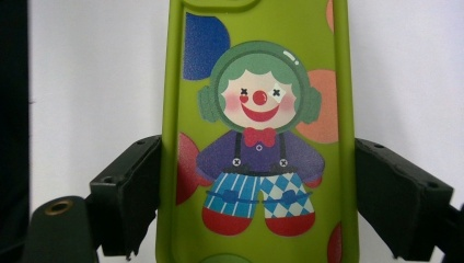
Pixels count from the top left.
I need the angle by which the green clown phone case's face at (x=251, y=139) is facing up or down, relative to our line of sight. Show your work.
Normal (right, down, forward): [-0.04, -0.13, -0.99]
Result: 5 degrees up.
